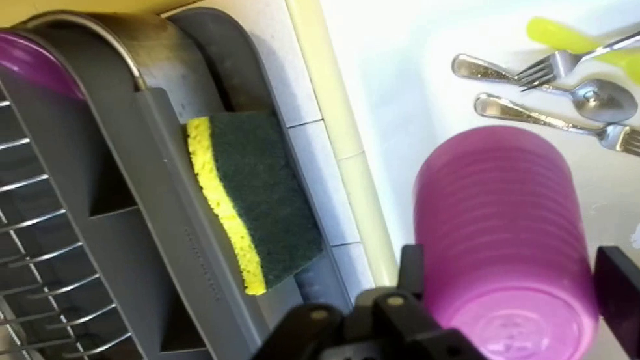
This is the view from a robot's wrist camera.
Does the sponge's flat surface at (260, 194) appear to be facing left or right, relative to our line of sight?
right
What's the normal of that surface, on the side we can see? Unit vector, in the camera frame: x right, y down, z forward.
x=0.81, y=-0.16, z=-0.56
